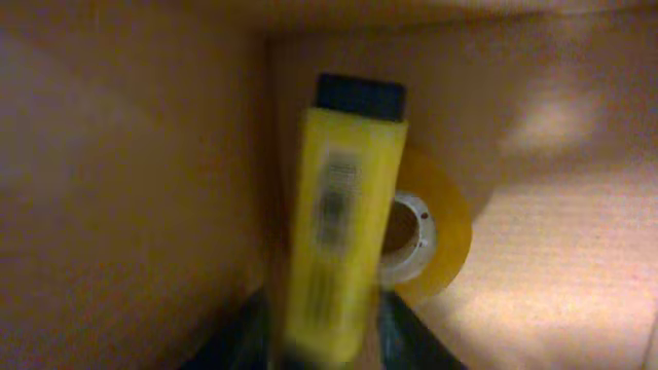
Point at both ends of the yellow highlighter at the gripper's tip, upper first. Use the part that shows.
(360, 78) and (321, 365)
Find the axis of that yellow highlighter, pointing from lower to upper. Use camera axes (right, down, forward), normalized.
[0.12, -0.97, -0.23]
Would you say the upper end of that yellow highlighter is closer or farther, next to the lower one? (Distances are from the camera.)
closer
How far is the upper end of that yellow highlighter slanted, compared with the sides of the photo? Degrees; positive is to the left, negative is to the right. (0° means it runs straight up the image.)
-8
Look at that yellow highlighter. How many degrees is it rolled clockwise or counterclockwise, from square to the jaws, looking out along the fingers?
7 degrees clockwise
